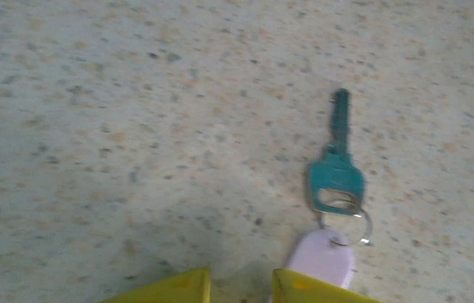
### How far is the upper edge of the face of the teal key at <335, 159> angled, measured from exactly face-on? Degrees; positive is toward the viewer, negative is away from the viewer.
-18

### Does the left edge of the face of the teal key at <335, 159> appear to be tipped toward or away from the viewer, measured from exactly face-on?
toward

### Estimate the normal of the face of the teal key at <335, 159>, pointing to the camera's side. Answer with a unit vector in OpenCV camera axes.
[0.18, -0.30, -0.94]

